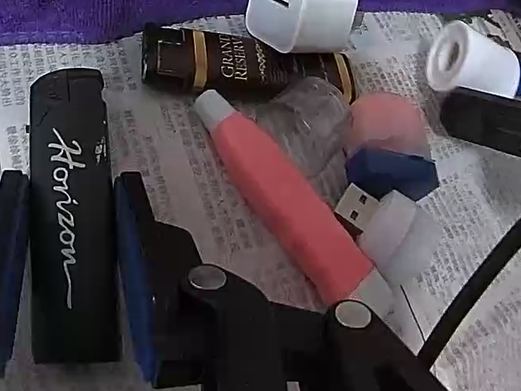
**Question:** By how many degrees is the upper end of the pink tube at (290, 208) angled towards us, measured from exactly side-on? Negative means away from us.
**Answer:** -2

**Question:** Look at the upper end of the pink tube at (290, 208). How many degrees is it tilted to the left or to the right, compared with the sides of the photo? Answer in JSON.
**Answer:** {"direction": "left", "degrees": 38}

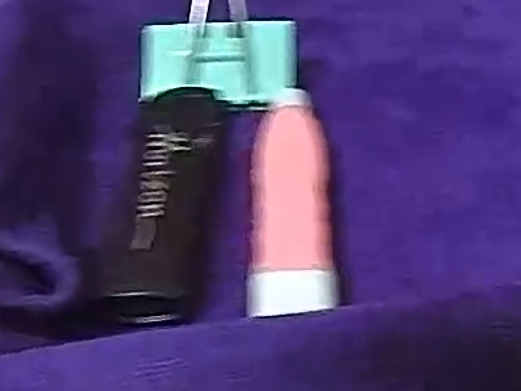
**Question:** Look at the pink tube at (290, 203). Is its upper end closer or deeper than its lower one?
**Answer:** Deeper.

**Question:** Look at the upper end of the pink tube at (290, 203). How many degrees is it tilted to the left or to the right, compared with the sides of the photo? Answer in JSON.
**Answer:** {"direction": "none", "degrees": 0}

